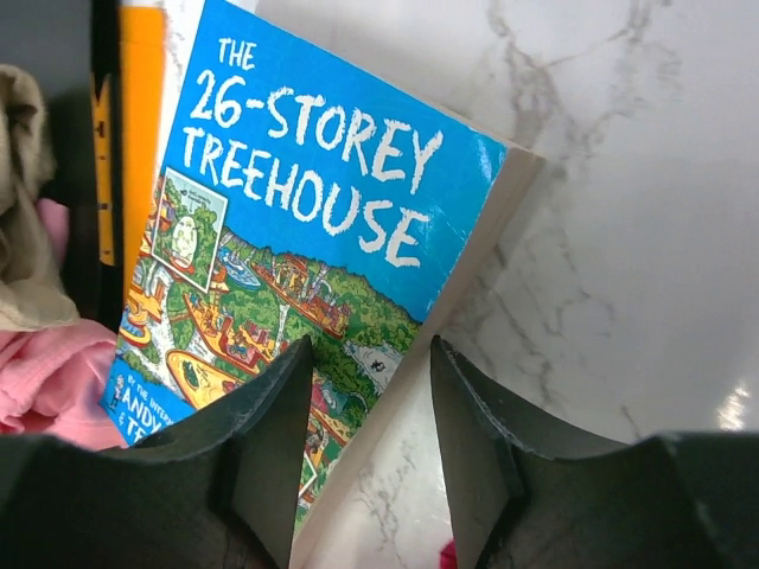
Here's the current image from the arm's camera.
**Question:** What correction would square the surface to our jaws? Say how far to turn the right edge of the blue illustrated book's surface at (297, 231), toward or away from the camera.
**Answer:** turn it away from the camera by 32 deg

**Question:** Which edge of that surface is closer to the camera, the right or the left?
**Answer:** the right edge

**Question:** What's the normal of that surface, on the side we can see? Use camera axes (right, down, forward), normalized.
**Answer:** x=-0.52, y=0.09, z=-0.85

